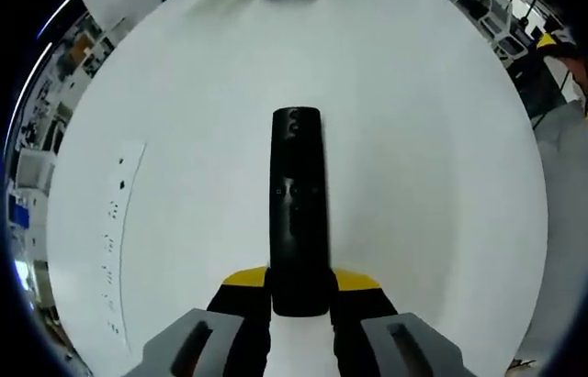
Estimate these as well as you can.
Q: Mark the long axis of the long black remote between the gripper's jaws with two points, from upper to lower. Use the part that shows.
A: (x=298, y=107) and (x=301, y=316)
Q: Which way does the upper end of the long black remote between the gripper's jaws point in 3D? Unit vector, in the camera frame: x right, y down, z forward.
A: [0.00, -0.98, 0.20]
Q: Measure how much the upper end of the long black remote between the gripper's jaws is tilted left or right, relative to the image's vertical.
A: 1° left
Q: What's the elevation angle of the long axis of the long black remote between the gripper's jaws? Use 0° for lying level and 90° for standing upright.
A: 1°
